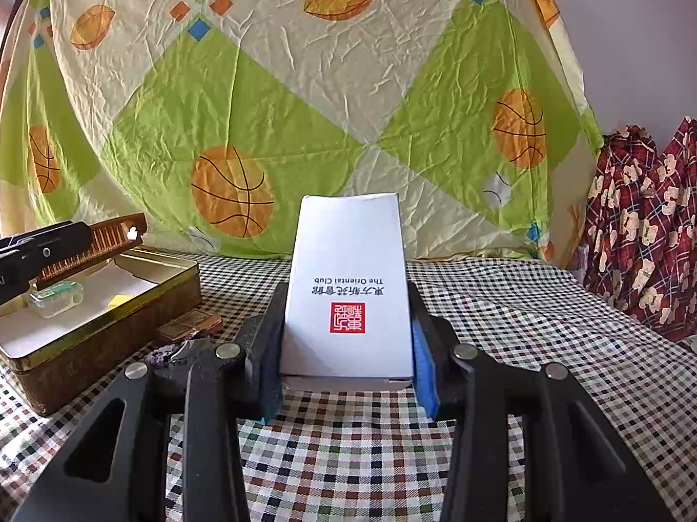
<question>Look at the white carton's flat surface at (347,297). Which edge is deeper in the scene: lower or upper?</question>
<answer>Upper</answer>
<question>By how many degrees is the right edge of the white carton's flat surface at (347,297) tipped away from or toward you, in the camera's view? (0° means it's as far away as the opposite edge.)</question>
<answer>2 degrees toward</answer>
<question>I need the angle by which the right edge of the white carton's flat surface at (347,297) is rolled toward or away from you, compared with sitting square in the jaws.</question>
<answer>2 degrees toward</answer>
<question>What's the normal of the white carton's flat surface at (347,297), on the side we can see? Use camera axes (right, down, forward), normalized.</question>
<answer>(-0.03, -0.52, -0.85)</answer>
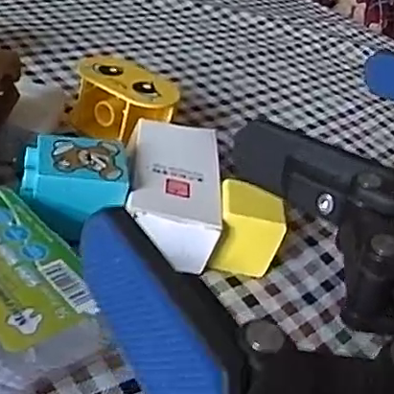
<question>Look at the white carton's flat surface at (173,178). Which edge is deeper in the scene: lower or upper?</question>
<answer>Upper</answer>
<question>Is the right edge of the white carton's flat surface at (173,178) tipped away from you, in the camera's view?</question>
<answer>Yes</answer>
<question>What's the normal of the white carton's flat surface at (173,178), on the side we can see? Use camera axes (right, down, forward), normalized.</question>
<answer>(0.28, -0.78, -0.56)</answer>
